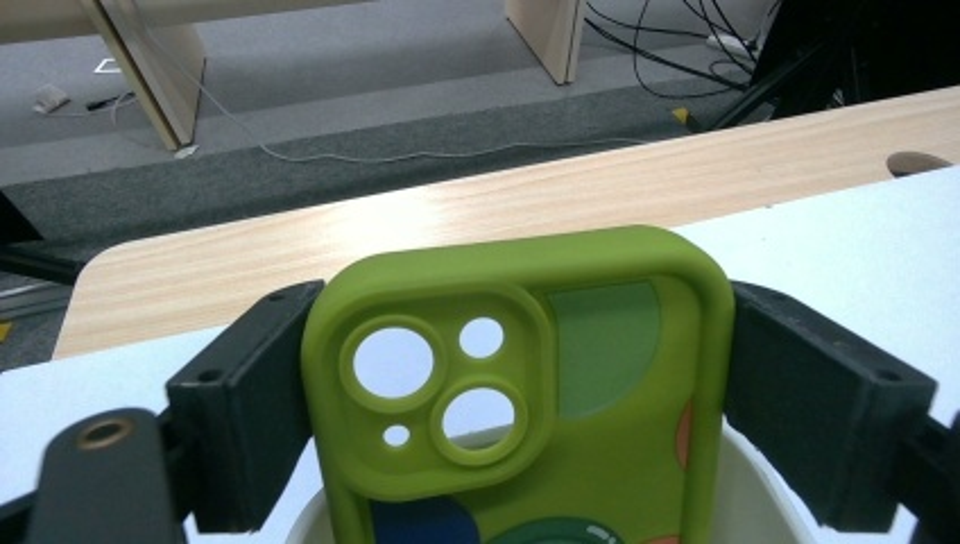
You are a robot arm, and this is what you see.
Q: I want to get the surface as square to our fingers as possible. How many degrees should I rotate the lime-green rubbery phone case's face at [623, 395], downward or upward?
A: 0 deg
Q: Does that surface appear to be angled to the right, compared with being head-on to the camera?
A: Yep
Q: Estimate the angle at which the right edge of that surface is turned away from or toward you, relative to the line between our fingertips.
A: 5 deg away
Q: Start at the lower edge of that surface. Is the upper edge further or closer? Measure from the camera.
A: Closer
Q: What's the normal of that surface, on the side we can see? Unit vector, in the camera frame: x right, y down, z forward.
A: [0.10, 0.29, -0.95]
